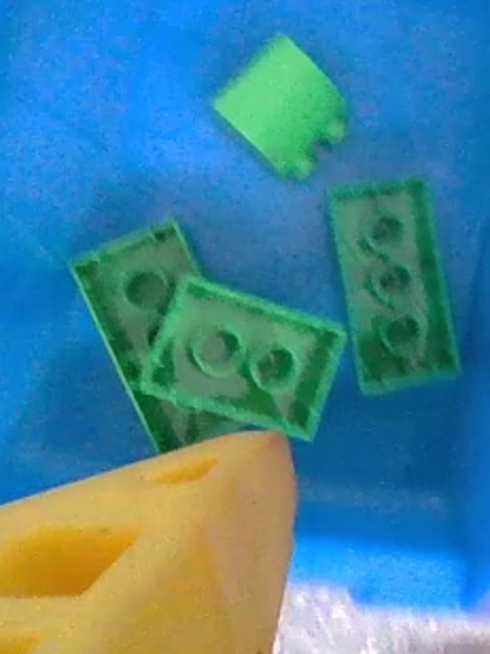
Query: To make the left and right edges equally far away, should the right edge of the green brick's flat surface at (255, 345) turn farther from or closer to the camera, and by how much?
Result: turn it 5 deg closer to the camera
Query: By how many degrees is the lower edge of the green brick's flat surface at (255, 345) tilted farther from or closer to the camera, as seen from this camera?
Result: 1 deg closer
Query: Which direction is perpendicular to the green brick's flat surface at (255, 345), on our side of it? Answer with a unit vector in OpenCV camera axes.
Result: [0.08, -0.03, -1.00]
